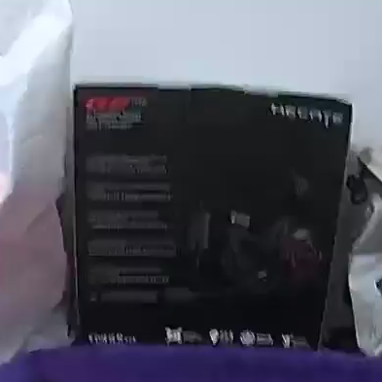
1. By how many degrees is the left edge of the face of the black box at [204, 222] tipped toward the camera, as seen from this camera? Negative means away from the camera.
5
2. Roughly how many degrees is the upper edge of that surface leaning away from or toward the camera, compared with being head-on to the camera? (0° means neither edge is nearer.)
13° toward.
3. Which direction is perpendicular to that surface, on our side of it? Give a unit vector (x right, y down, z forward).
[0.06, 0.16, -0.98]
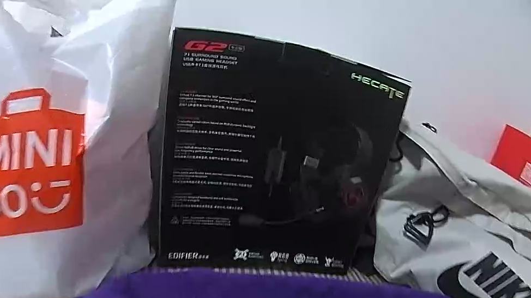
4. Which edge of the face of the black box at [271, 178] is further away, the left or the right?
Right.
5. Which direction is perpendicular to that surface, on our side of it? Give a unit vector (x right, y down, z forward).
[0.24, 0.23, -0.95]
